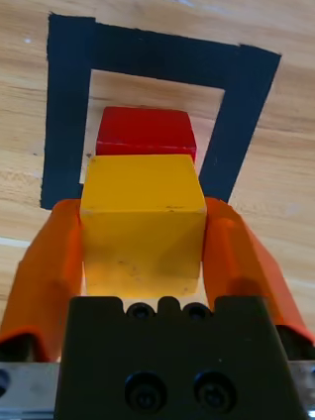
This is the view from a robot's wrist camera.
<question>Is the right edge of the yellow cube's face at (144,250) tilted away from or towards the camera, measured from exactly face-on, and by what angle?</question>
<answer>away from the camera by 1°</answer>
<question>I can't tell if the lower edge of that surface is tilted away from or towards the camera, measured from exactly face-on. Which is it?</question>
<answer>away from the camera</answer>
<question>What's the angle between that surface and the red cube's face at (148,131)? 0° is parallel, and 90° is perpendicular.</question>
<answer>90°</answer>
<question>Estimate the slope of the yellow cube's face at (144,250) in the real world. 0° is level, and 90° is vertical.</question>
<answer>2°</answer>
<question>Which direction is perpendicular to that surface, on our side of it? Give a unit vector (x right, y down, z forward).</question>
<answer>x=0.05, y=0.59, z=-0.81</answer>
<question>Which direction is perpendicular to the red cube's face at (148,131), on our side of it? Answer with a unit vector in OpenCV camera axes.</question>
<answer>x=0.09, y=-0.80, z=-0.59</answer>
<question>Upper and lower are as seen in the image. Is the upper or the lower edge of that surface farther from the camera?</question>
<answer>the upper edge</answer>
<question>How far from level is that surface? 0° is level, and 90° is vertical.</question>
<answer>89°</answer>
